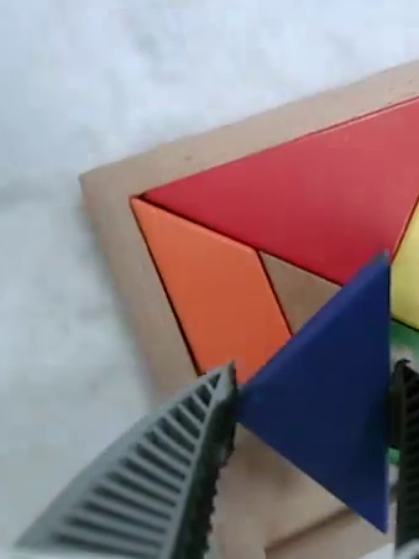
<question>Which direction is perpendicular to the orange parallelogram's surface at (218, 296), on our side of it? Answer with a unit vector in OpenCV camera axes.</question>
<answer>(0.00, -0.05, -1.00)</answer>
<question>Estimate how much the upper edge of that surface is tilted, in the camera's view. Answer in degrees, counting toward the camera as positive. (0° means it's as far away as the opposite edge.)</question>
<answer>-1</answer>
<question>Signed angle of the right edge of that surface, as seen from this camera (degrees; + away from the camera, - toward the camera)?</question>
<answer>1</answer>
